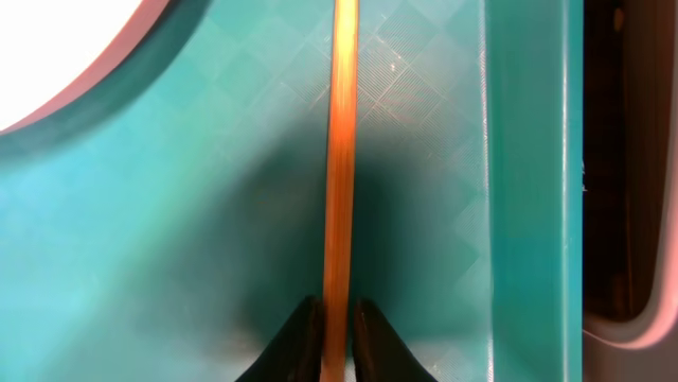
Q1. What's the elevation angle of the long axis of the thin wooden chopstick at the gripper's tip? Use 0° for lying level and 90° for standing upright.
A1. 2°

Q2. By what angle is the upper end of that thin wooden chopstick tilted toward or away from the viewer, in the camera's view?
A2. toward the viewer by 4°

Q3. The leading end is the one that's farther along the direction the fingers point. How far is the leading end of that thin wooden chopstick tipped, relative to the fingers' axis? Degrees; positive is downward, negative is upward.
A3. -68

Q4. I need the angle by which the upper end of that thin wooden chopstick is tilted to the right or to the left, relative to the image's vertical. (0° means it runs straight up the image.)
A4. to the right by 2°

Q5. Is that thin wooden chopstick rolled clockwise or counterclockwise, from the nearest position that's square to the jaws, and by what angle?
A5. clockwise by 1°

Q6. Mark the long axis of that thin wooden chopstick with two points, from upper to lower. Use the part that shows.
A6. x=345, y=0 and x=334, y=381

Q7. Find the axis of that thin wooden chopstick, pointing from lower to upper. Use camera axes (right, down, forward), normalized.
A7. (0.03, -1.00, -0.05)

